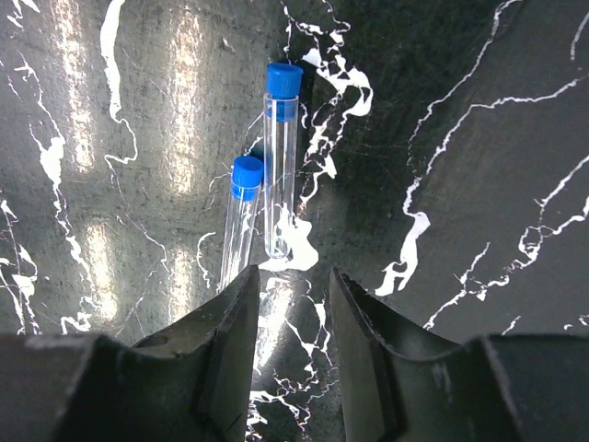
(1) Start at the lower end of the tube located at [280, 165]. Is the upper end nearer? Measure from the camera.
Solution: Yes
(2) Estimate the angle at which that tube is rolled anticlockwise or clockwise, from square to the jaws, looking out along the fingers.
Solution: 4 degrees clockwise
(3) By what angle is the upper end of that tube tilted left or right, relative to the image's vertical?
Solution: 2 degrees right
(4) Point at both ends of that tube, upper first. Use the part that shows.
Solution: [283, 64] and [277, 258]
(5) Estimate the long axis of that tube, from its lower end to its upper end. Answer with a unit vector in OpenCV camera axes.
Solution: [0.05, -0.75, -0.66]
